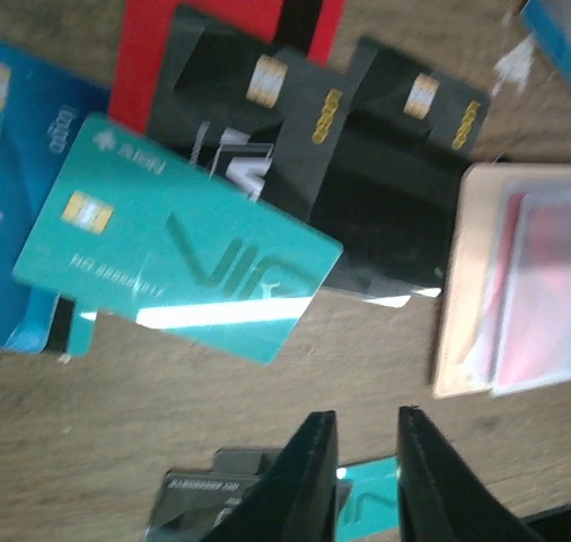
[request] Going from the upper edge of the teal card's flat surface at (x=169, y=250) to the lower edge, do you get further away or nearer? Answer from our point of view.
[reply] Further away
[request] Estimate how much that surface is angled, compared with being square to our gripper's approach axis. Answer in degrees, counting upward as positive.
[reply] -1
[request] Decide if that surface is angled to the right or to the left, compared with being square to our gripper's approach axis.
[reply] Right
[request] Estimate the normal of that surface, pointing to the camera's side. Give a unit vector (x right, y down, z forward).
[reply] (0.17, 0.40, -0.90)
